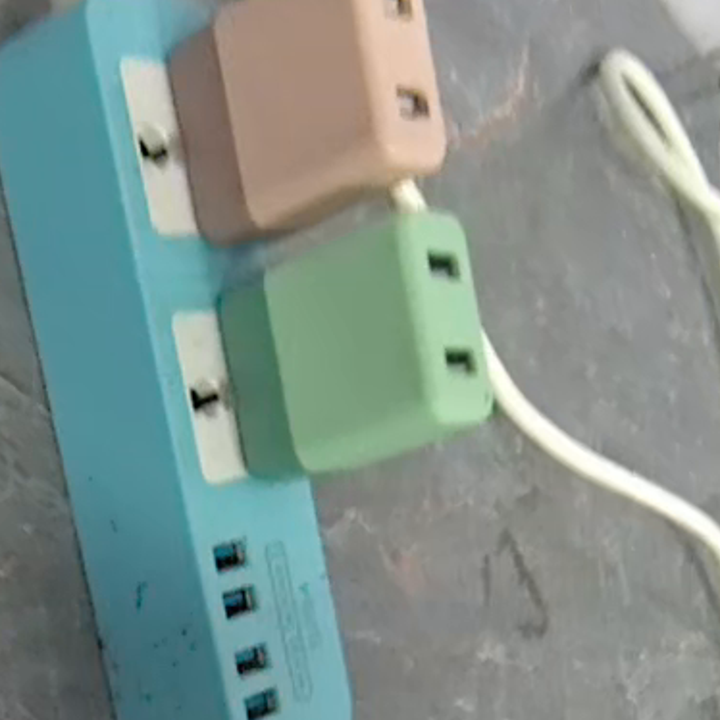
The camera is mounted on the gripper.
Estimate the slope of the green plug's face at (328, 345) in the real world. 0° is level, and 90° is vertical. 90 degrees.
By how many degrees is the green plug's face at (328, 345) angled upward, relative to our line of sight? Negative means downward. 0
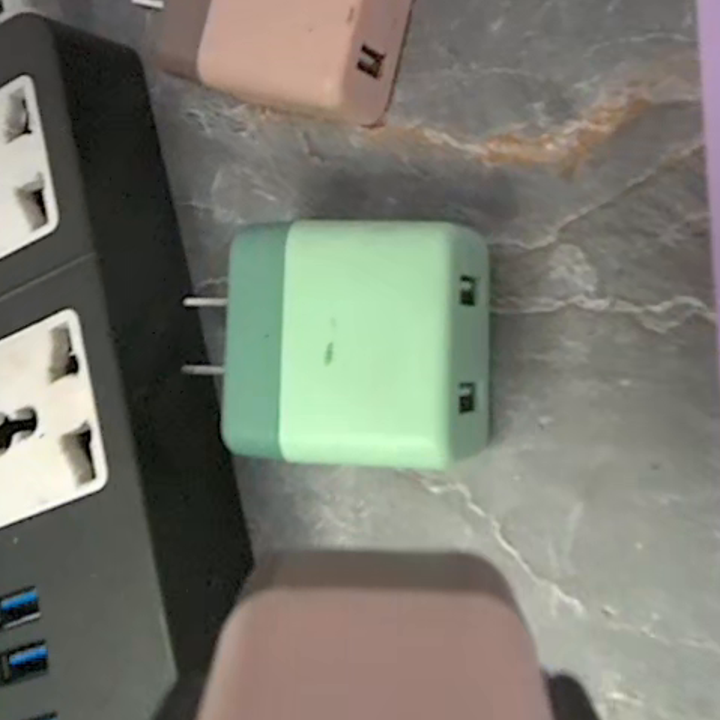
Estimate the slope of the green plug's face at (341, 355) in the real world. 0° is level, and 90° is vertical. 4 degrees.
